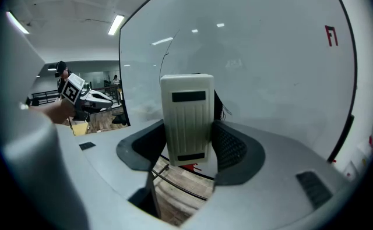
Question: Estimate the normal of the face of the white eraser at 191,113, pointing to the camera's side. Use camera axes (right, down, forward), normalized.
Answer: (0.10, 0.43, -0.89)

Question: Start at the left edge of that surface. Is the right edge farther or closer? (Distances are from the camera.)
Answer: Farther.

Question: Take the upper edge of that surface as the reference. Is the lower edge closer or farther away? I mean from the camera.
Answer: Farther away.

